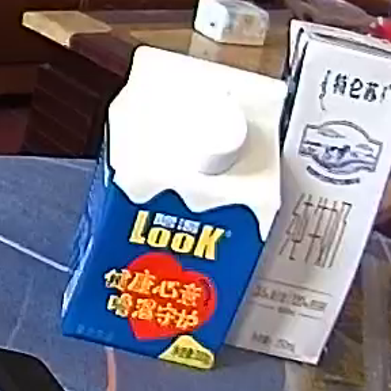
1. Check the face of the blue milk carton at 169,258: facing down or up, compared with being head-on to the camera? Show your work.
Normal (right, down, forward): [0.15, 0.38, -0.91]
Result: Down
